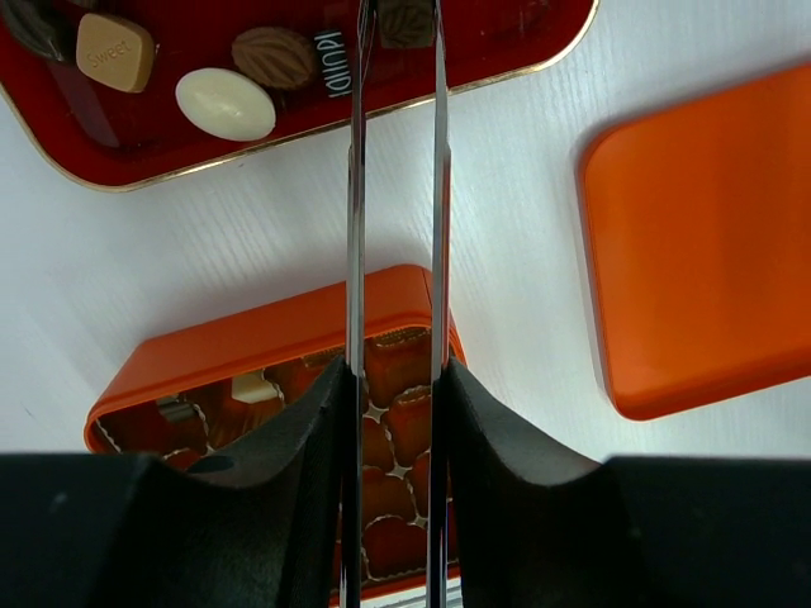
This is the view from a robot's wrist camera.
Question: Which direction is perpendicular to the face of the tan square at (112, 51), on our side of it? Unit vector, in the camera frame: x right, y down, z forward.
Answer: [0.08, 0.48, -0.88]

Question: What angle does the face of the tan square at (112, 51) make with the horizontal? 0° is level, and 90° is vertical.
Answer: 1 degree

